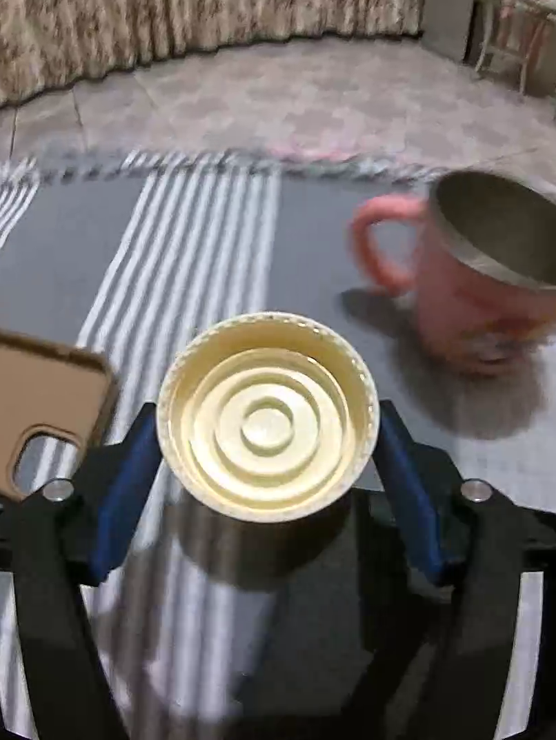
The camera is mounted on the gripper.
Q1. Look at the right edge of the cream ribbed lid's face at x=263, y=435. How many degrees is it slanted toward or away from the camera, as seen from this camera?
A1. 3 degrees toward

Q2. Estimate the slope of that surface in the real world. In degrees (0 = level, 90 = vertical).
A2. 9 degrees

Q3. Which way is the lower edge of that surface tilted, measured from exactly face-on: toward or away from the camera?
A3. toward

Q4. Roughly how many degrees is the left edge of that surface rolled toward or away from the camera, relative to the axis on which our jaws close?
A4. 3 degrees away

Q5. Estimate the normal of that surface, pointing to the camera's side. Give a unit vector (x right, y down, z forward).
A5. x=-0.02, y=-0.40, z=-0.91

